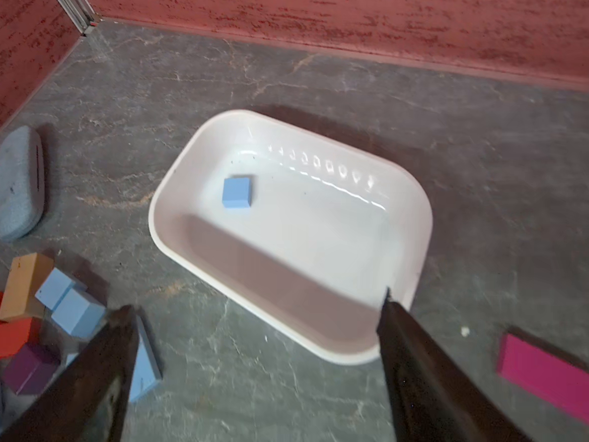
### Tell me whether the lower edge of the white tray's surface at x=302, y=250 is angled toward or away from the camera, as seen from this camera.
Toward

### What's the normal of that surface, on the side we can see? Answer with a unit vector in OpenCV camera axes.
x=-0.10, y=-0.37, z=-0.92

